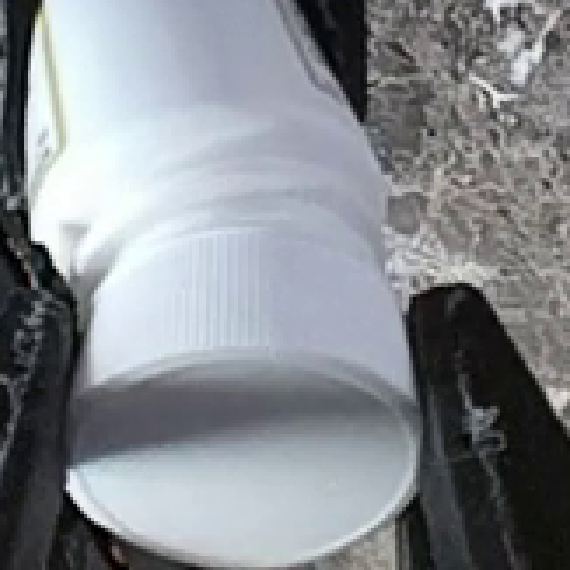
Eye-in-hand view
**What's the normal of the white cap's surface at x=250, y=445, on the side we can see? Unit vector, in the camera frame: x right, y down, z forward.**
[0.04, 0.58, -0.81]

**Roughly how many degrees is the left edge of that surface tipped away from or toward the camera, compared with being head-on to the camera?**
1 degree toward

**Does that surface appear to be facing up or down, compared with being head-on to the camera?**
down

